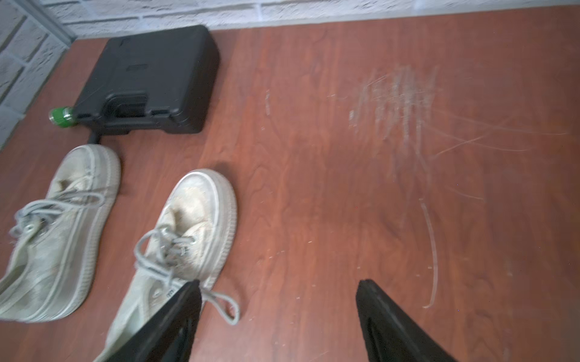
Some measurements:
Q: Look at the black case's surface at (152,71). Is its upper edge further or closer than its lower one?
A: further
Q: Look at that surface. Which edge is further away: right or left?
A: the left edge
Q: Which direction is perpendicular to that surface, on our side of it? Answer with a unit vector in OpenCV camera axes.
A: x=-0.10, y=-0.34, z=-0.93
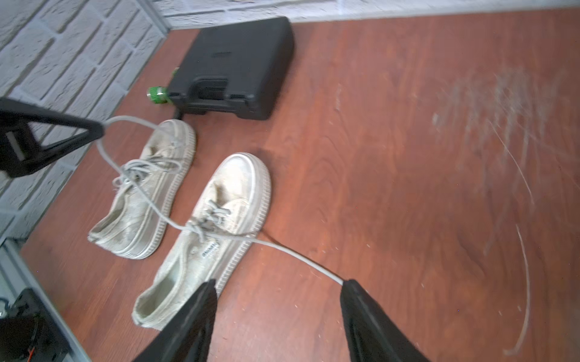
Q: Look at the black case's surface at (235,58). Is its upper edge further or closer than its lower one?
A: further
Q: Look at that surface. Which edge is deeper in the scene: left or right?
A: the left edge
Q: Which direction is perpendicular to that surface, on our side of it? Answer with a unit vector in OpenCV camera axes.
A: x=-0.27, y=-0.37, z=-0.89
